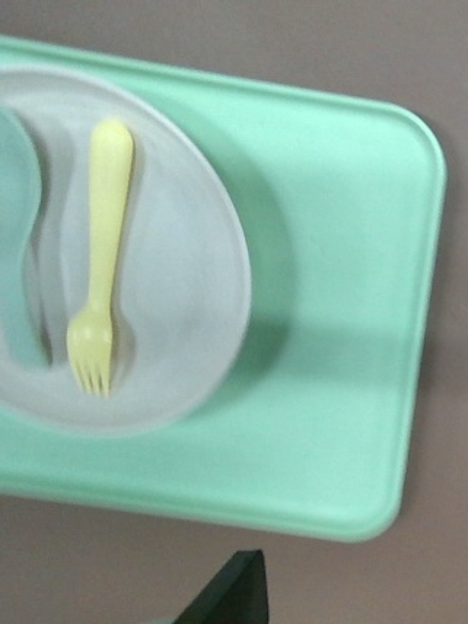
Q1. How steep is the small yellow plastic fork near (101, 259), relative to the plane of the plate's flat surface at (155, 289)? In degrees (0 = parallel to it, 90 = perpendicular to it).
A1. 0°

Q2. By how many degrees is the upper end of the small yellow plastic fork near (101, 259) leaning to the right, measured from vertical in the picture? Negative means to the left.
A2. 6

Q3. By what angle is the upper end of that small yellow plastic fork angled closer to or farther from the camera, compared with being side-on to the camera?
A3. 15° closer

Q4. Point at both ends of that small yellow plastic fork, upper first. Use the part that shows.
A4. (116, 119) and (86, 395)

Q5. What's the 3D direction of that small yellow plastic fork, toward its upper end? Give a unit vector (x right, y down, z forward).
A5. [0.17, -0.94, -0.30]

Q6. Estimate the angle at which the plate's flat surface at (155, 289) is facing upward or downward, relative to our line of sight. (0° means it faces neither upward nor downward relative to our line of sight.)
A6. 13° down

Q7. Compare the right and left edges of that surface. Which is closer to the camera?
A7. Right

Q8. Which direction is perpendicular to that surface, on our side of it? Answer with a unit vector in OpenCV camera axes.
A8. [-0.38, 0.23, -0.90]

